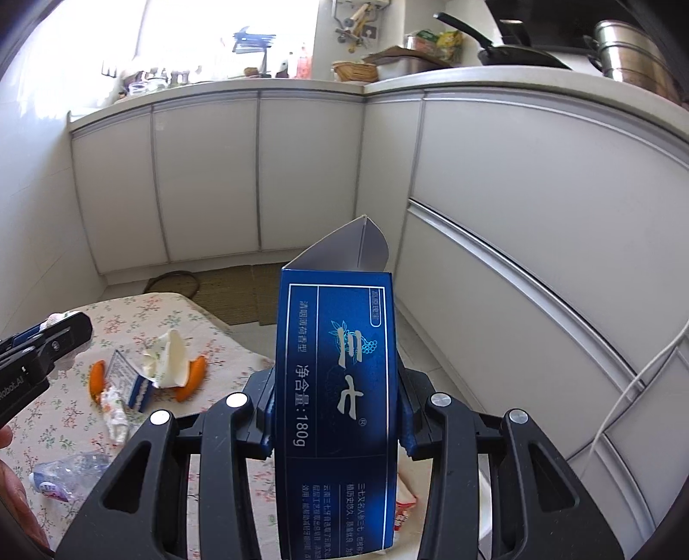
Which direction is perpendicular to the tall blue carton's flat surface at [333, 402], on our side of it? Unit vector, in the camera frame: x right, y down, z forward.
x=0.11, y=-0.33, z=-0.94

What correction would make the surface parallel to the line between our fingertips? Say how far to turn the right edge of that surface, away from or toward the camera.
turn it 5 degrees toward the camera

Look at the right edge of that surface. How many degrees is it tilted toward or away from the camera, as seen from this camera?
4 degrees away

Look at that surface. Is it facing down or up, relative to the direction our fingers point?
up

